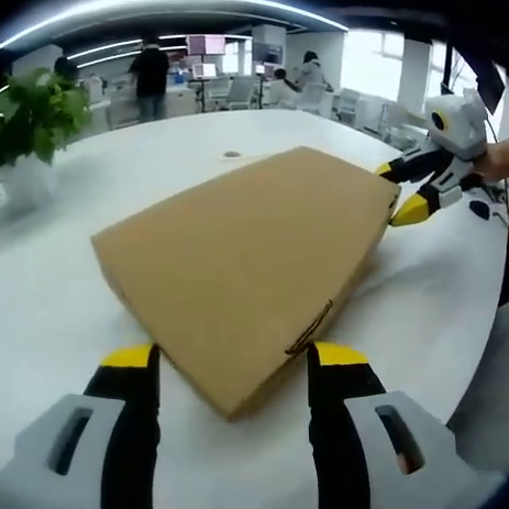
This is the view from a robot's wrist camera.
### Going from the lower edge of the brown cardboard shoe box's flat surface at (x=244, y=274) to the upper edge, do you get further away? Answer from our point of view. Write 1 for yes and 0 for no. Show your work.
Normal (right, down, forward): (0.09, -0.70, -0.71)
Result: 1

